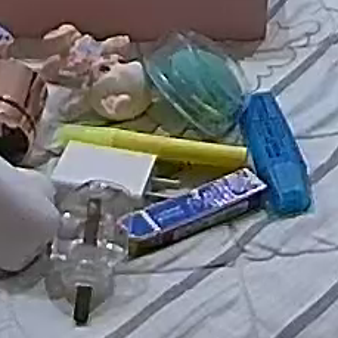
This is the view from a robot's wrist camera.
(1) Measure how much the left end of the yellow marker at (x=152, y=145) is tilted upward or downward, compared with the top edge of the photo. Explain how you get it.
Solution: Ends: left (x=59, y=126); right (x=247, y=161)
Result: 11 degrees up
